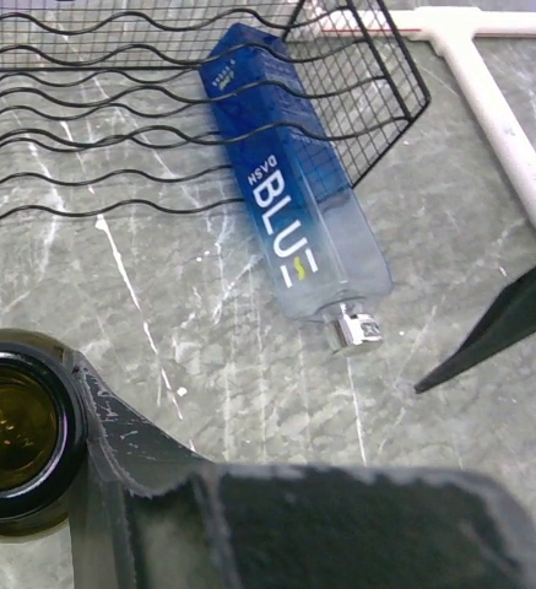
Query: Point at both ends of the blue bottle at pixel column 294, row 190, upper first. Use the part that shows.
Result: column 226, row 30 and column 361, row 350
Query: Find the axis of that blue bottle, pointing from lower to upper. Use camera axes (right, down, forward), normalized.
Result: (-0.29, -0.89, 0.34)
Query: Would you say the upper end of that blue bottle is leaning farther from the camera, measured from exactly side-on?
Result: Yes
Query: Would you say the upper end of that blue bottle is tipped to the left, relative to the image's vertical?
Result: Yes
